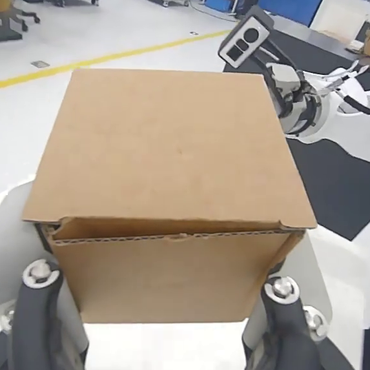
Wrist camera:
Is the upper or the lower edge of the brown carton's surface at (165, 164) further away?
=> Upper.
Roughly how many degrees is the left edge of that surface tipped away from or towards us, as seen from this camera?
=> Towards by 4°.
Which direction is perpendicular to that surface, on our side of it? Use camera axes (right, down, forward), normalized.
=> x=0.10, y=-0.66, z=-0.75
